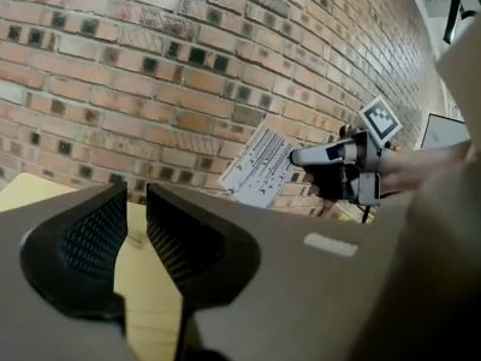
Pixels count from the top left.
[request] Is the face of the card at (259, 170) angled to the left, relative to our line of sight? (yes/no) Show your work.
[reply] Normal (right, down, forward): [0.12, 0.01, -0.99]
Result: No.
